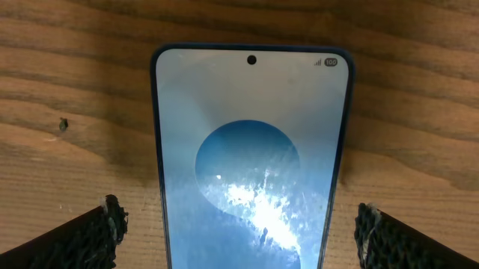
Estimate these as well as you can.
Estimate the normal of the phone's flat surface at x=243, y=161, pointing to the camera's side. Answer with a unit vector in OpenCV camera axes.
x=-0.02, y=0.30, z=-0.96
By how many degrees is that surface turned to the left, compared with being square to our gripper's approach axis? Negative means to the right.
1
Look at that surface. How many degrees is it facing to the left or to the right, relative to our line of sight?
1 deg left
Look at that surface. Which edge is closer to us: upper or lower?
upper
